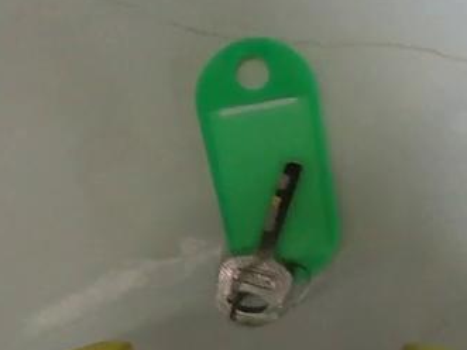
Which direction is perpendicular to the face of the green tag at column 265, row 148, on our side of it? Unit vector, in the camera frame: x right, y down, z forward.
x=-0.04, y=0.35, z=-0.94
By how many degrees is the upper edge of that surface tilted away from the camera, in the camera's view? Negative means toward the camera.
-18
